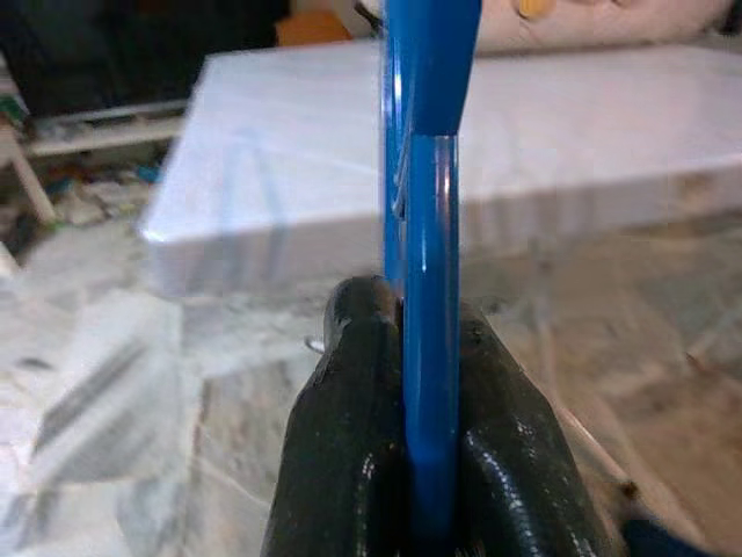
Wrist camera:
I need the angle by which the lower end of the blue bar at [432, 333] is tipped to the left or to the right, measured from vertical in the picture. 0°
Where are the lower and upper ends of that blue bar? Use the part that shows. [433, 553] and [430, 134]
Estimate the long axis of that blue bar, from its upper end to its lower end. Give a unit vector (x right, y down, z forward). [0.00, 1.00, -0.04]
